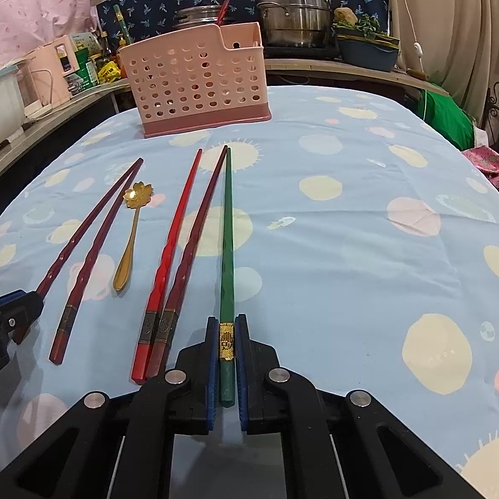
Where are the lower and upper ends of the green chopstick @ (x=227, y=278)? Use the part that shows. (x=226, y=407) and (x=228, y=148)
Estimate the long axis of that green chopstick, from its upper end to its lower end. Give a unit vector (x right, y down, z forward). [0.05, 0.69, -0.72]
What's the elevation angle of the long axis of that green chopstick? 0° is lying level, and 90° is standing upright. 3 deg.
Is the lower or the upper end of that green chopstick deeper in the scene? The upper end.
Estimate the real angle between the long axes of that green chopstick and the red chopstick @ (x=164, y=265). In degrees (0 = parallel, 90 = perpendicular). 4 deg.
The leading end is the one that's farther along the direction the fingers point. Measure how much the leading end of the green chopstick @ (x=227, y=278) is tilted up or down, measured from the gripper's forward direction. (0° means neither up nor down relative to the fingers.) Up by 31 deg.
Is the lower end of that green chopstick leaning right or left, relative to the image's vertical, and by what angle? 0 deg.
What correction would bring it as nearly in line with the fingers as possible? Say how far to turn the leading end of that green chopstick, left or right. 0 deg.
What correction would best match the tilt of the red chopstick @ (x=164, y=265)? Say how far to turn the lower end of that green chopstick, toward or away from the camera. Turn it away from the camera by 3 deg.
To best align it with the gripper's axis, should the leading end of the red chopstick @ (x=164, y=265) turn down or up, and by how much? Turn it down by 34 deg.
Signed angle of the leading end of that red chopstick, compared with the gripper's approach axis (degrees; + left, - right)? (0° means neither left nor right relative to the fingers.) -4
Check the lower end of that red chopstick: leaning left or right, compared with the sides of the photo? Left.
